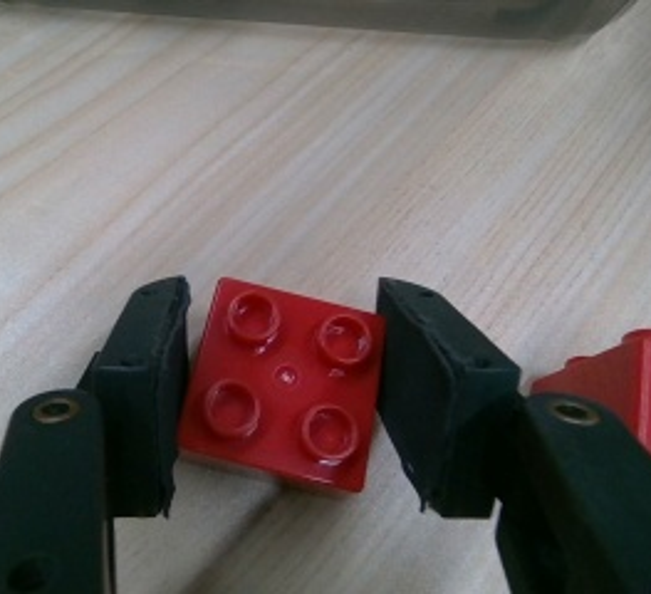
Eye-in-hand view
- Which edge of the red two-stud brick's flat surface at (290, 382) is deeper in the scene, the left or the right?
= Right
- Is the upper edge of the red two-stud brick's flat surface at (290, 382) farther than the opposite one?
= Yes
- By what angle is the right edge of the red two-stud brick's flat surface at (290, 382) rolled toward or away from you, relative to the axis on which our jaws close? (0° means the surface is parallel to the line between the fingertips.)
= 3 degrees away
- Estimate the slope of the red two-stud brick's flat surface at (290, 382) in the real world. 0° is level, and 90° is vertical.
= 3 degrees
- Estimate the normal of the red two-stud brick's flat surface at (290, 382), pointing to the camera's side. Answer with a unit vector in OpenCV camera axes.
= (0.21, -0.33, -0.92)
